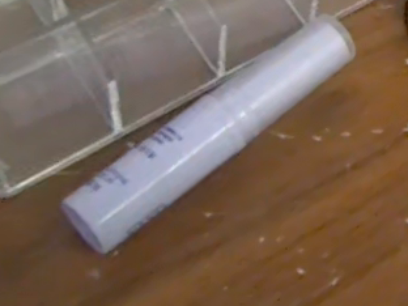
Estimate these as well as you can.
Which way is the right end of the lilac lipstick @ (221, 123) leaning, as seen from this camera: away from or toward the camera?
Away.
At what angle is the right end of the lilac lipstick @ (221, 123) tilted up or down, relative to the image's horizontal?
37 degrees up.
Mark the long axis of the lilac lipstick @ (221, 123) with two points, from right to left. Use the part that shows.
(345, 29) and (77, 233)
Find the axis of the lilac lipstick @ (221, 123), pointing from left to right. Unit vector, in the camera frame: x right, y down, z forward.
(0.78, -0.59, 0.20)
